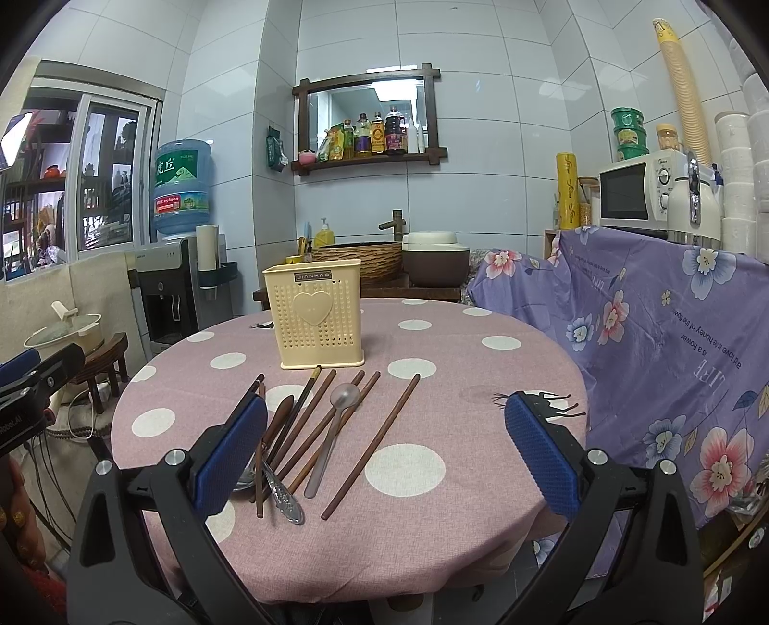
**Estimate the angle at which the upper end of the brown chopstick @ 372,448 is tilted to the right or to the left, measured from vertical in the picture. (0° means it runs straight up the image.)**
To the right by 33 deg.

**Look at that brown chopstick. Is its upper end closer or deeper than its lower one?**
Deeper.

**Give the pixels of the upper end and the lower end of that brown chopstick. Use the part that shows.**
418,373 and 323,519

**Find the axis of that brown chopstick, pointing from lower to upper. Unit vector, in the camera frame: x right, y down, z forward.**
x=0.37, y=-0.28, z=0.88

